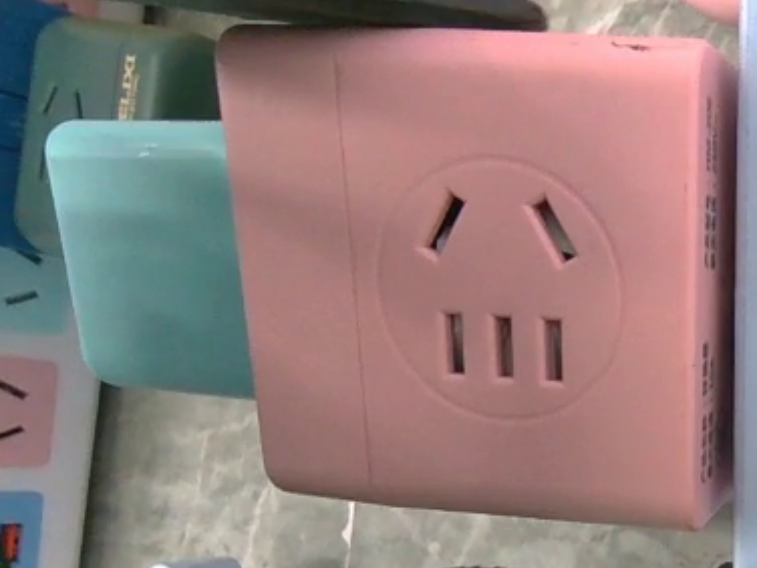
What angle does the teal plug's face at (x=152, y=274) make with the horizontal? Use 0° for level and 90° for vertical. 21 degrees.
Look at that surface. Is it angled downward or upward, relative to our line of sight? Downward.
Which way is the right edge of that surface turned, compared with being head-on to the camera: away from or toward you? Toward me.
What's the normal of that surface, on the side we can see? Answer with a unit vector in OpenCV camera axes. [-0.56, 0.10, -0.82]
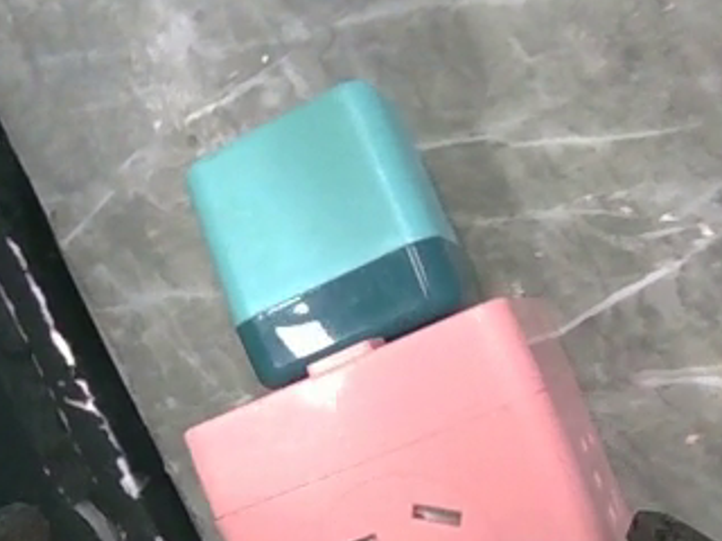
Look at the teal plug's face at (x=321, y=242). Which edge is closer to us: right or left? The right edge.
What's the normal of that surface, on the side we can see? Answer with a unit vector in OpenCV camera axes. [-0.30, -0.10, -0.95]
